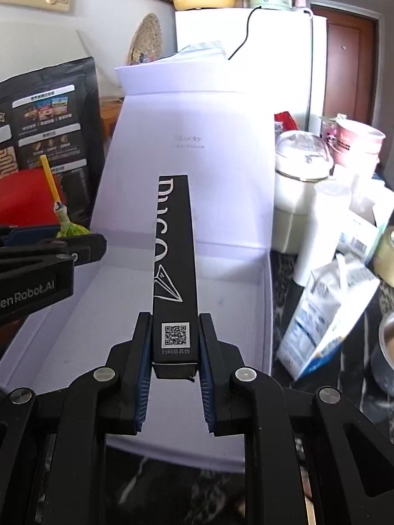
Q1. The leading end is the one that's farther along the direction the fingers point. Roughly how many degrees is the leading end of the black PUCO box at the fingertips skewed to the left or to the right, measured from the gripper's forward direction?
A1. 1° to the left

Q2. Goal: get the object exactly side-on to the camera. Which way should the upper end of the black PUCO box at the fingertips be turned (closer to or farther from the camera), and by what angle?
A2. turn it 40° closer to the camera

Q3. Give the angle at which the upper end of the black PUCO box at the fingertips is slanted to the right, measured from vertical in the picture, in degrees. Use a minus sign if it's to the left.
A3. -2

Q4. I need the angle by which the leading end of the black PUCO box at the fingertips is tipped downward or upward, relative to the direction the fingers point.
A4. 35° upward

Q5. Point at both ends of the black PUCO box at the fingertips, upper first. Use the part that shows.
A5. (172, 175) and (177, 381)

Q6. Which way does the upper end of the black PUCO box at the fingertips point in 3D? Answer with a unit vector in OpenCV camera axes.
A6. [-0.07, -0.79, 0.60]

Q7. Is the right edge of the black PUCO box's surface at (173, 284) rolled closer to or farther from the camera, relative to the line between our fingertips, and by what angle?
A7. 4° closer to the camera

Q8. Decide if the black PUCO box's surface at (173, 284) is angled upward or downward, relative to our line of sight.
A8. upward

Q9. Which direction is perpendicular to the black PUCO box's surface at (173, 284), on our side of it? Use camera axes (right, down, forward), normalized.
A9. [0.00, -0.61, -0.80]

